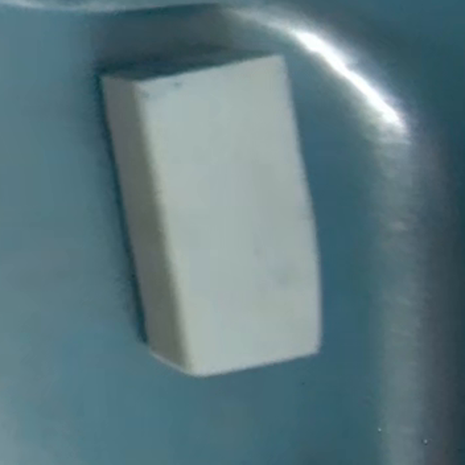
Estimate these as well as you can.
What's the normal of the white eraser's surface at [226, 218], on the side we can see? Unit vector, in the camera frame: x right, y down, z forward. (0.64, 0.22, -0.73)
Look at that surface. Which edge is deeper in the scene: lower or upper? the lower edge
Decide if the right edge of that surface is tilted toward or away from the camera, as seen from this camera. away from the camera
